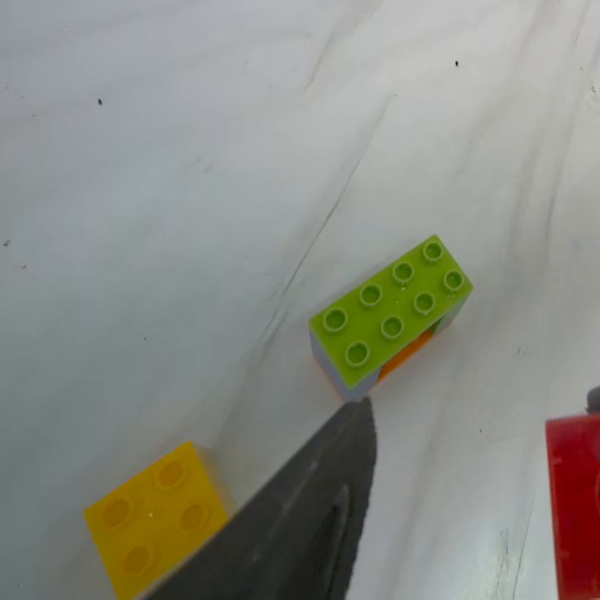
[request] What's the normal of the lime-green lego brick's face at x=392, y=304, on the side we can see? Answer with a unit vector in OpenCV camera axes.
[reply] [-0.08, -0.32, -0.94]
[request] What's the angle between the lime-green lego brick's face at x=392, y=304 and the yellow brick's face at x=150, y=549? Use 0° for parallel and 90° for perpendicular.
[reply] 2°
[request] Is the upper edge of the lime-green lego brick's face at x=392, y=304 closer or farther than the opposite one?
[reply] farther
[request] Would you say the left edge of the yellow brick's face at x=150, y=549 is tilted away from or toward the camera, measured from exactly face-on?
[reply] away from the camera
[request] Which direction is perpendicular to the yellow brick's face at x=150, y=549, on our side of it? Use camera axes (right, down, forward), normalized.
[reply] [-0.07, -0.29, -0.96]
